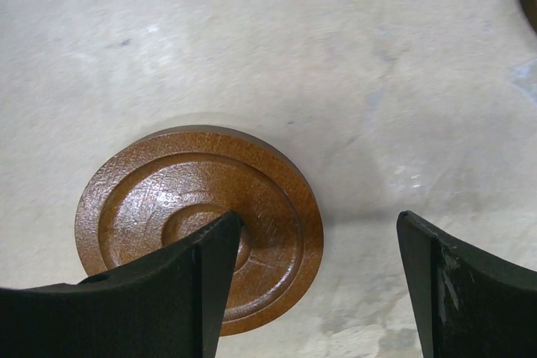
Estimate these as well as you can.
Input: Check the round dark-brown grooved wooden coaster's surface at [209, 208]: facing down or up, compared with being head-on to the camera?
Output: down
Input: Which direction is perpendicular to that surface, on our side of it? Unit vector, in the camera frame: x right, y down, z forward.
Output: (-0.04, 0.31, -0.95)
